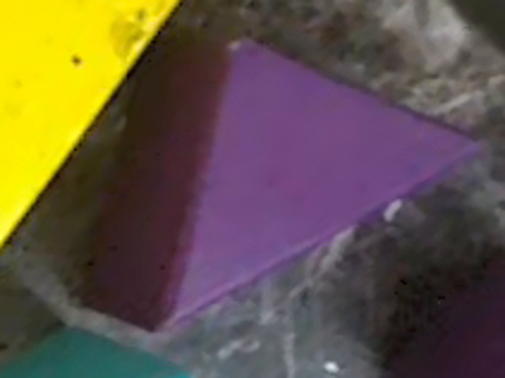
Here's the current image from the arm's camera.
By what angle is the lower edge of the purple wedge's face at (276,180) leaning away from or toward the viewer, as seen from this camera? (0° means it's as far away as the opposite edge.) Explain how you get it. Normal (right, down, forward): x=0.45, y=0.06, z=-0.89
Result: Away by 4 degrees
